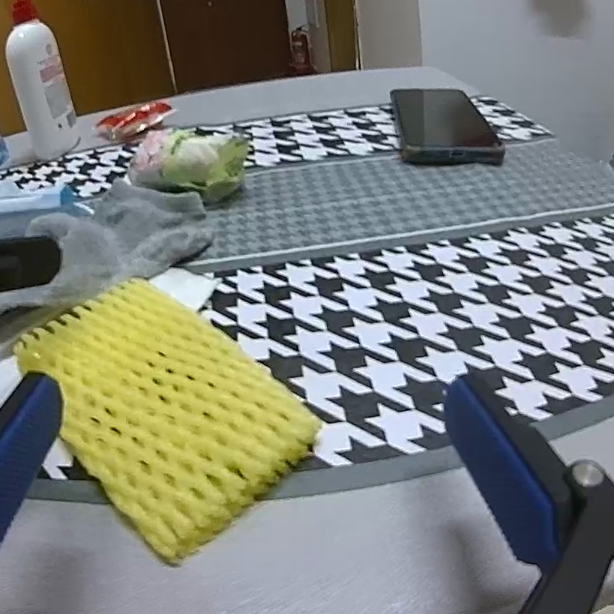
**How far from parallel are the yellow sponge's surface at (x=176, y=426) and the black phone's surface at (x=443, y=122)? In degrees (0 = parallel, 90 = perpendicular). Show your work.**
Normal (right, down, forward): x=-0.09, y=-0.72, z=-0.69
Other normal: x=-0.07, y=-0.75, z=-0.66
Result: 3 degrees

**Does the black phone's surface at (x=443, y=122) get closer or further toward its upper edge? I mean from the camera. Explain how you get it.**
Normal (right, down, forward): x=-0.07, y=-0.75, z=-0.66
Result: Further

